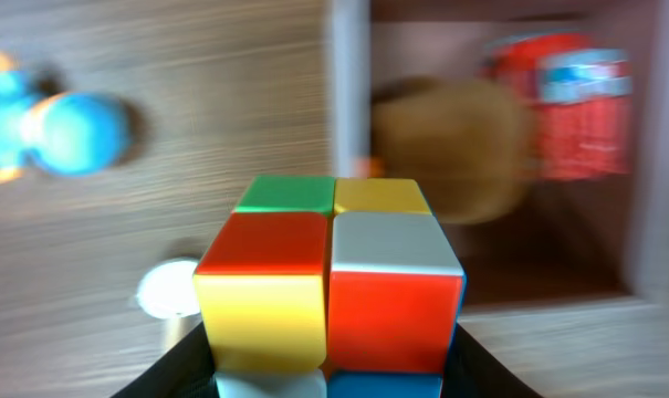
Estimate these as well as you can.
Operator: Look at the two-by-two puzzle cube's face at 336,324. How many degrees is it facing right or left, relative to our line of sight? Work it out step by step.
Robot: Normal (right, down, forward): (0.00, 0.42, -0.91)
Result: right by 1 deg
